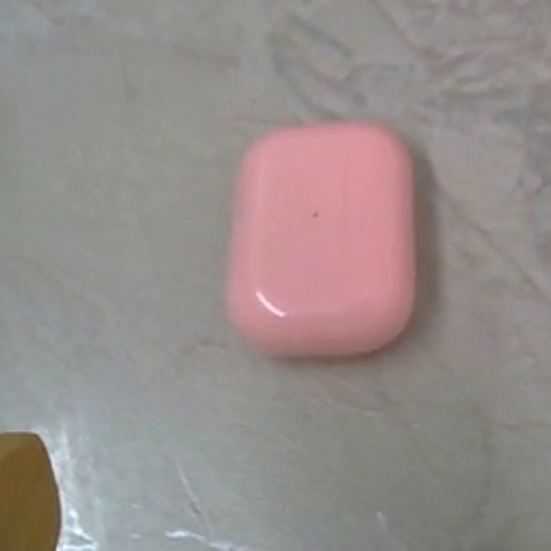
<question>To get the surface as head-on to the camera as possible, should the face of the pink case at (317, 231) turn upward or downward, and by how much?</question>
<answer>Turn it 23° down.</answer>
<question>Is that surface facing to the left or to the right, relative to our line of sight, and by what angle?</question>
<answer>7° left.</answer>
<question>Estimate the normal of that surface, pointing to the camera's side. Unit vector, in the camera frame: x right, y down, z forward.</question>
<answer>[-0.15, -0.35, -0.93]</answer>
